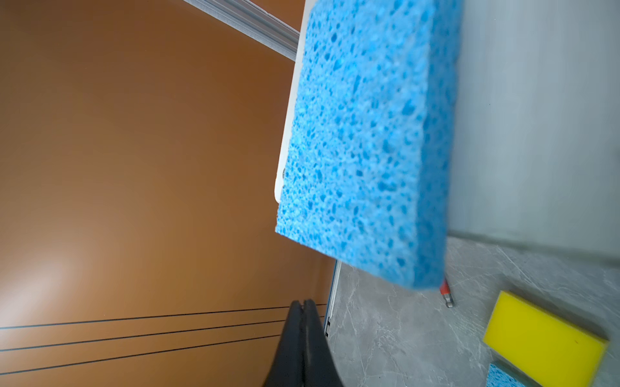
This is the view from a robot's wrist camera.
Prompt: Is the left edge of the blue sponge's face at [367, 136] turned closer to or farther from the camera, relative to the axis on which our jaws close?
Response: farther

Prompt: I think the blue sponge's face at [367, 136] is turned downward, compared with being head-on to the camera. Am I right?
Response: no

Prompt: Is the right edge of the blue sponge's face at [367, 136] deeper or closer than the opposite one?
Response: closer

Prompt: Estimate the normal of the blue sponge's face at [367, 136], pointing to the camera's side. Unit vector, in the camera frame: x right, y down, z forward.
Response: [-0.84, -0.17, -0.52]

